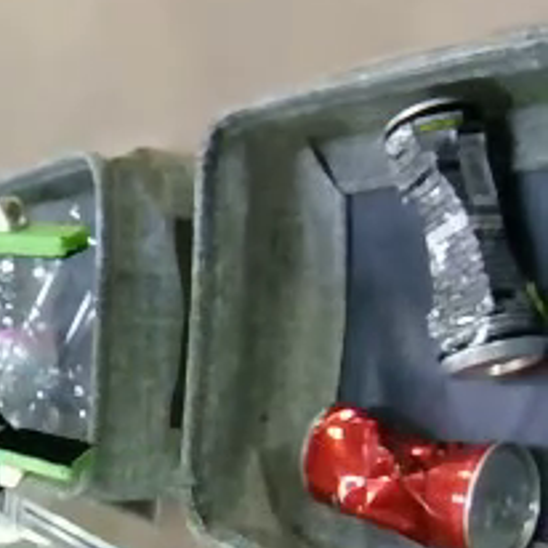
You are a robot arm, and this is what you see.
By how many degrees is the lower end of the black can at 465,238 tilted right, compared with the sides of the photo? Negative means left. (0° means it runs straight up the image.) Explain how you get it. Ends: lower 493,379; upper 426,99
Result: 13
